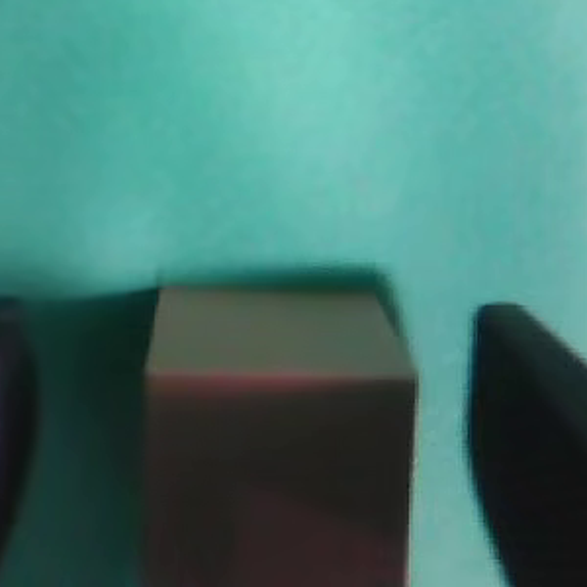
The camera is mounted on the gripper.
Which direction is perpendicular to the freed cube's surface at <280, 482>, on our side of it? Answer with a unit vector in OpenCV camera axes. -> x=0.04, y=0.31, z=-0.95
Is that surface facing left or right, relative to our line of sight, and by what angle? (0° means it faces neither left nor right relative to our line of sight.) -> Right by 2 deg
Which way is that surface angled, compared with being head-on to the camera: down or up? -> Down
